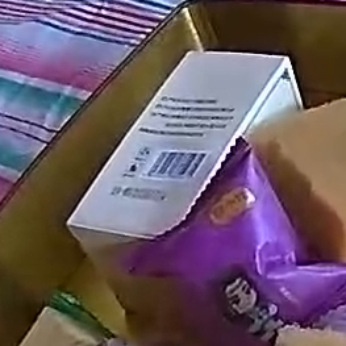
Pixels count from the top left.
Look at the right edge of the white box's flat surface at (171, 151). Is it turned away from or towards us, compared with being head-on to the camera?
towards us
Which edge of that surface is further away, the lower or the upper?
the upper edge
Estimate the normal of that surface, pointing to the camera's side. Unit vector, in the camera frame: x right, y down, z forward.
(-0.37, -0.70, -0.61)
